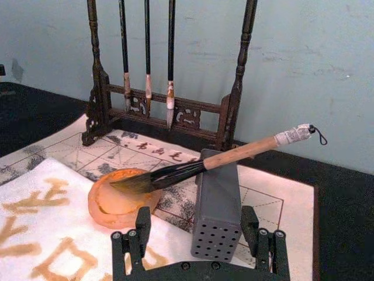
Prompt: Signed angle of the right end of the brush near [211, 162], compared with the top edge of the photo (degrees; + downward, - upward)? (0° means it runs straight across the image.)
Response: -18

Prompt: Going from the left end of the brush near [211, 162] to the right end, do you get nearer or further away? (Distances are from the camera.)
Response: Nearer

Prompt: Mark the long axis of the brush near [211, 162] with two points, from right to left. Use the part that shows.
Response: [315, 127] and [113, 195]

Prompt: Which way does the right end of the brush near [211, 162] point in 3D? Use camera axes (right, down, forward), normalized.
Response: [0.84, -0.34, -0.43]

